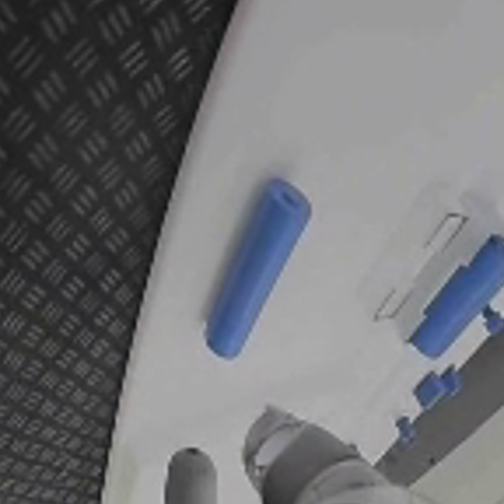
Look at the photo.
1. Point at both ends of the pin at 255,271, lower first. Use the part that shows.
218,353 and 295,190
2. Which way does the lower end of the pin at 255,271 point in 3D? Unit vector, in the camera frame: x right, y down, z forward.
x=-0.43, y=0.77, z=0.48
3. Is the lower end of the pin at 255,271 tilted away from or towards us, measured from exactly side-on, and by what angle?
31° away from us
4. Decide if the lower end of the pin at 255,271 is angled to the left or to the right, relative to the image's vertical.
to the left
